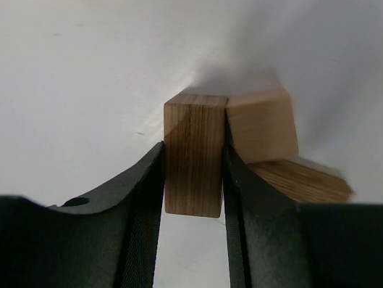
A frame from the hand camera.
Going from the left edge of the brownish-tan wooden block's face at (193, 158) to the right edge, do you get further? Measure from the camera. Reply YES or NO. NO
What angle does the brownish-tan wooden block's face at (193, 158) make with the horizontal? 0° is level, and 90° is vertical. 2 deg
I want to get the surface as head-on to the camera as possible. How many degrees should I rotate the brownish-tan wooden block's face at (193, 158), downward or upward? Turn it upward by 22 deg
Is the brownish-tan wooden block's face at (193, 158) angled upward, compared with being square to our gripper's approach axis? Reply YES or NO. YES
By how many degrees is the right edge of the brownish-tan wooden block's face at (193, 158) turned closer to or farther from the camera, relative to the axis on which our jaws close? Closer to the camera by 5 deg
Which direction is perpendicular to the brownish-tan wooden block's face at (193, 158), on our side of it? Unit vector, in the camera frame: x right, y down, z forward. [-0.15, 0.32, -0.93]
